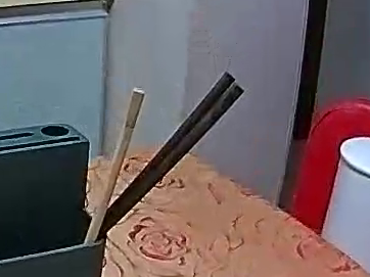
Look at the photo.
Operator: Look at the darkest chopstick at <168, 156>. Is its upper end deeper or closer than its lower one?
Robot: Closer
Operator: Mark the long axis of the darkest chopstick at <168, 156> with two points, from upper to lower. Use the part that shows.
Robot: <236, 80> and <97, 230>
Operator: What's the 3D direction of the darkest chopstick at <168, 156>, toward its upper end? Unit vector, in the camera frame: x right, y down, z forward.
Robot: x=0.68, y=-0.72, z=-0.14
